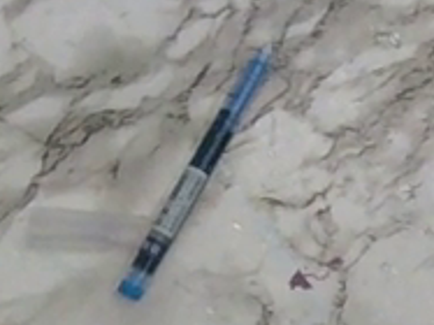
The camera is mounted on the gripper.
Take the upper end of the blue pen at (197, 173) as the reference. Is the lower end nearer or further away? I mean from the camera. Nearer
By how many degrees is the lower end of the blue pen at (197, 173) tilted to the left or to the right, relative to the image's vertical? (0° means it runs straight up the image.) To the left by 30°
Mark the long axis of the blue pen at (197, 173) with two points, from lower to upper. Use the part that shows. (127, 297) and (267, 49)
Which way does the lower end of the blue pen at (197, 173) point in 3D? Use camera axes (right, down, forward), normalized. x=-0.48, y=0.84, z=-0.24
